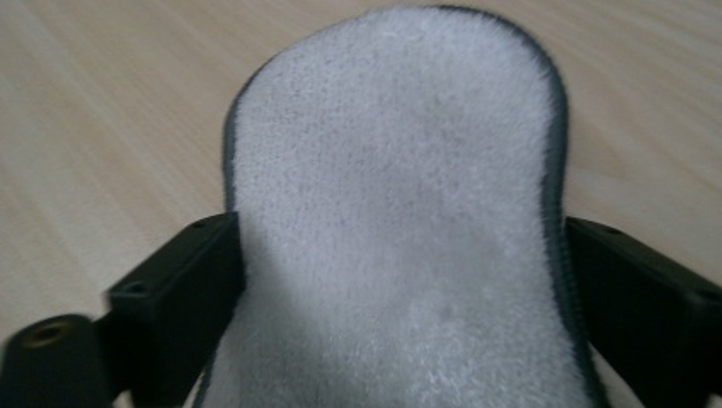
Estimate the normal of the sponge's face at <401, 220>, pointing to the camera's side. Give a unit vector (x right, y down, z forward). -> [-0.09, -0.33, -0.94]
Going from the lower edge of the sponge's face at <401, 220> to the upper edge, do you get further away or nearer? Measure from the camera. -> further away
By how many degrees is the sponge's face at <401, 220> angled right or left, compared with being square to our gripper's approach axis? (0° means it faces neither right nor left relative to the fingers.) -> left by 7 degrees
